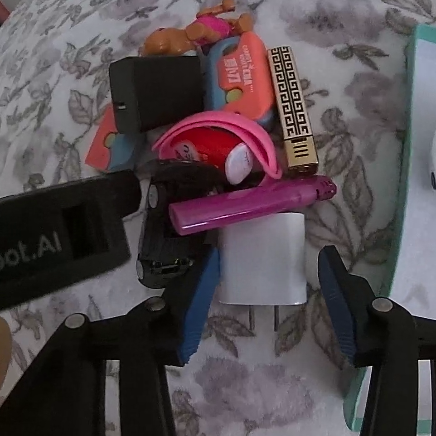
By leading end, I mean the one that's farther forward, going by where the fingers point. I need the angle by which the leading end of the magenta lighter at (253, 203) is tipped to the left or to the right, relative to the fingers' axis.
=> 61° to the right
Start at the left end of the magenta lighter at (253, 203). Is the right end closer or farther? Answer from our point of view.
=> farther
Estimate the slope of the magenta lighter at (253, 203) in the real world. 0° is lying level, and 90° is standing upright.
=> 31°
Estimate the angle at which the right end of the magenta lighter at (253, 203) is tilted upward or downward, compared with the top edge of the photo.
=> 14° upward
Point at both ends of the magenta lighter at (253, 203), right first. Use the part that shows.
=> (335, 181) and (171, 222)
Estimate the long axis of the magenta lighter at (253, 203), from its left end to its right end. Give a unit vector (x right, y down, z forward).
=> (0.93, -0.24, 0.27)
